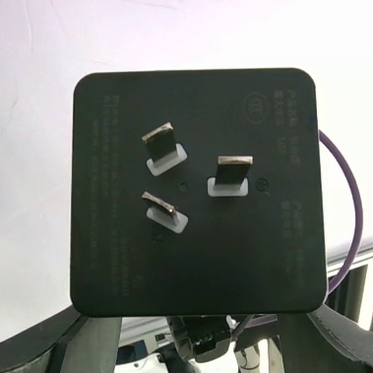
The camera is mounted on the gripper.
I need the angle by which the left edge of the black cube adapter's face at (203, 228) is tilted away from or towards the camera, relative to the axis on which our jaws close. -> 2° towards the camera.
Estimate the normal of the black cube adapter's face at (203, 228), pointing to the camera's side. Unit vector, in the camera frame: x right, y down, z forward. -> (-0.01, -0.21, -0.98)
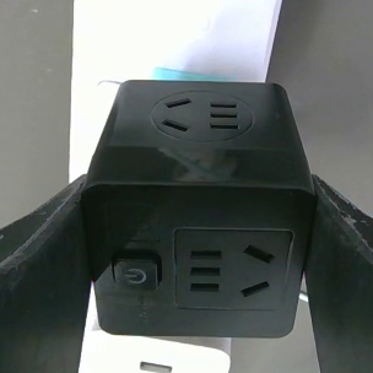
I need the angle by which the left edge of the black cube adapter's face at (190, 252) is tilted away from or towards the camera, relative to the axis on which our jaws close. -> 1° towards the camera.
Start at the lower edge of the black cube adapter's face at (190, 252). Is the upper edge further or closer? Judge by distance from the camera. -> Closer.
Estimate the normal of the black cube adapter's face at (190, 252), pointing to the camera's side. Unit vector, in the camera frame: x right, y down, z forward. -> (-0.03, 0.54, -0.84)
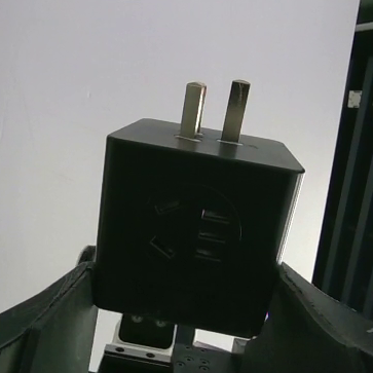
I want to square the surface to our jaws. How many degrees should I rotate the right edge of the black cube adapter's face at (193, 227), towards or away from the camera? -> Turn it 5° away from the camera.
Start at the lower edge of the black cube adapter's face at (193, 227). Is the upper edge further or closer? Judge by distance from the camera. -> Closer.
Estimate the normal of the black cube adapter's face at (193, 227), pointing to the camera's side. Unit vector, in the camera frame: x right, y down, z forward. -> (-0.08, 0.20, -0.98)
